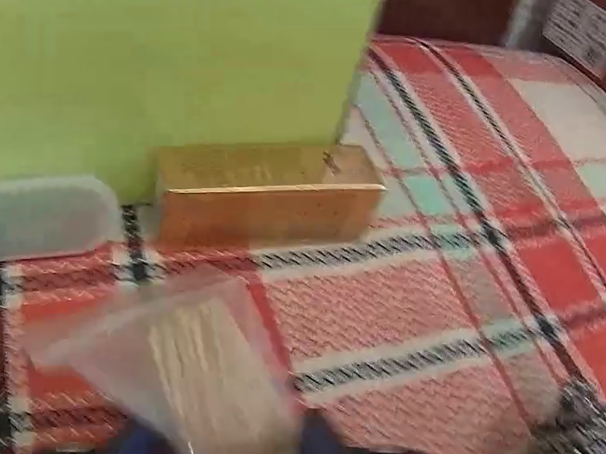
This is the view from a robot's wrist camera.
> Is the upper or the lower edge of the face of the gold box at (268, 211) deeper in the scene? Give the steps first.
Normal (right, down, forward): (0.31, 0.70, -0.65)
Result: Lower.
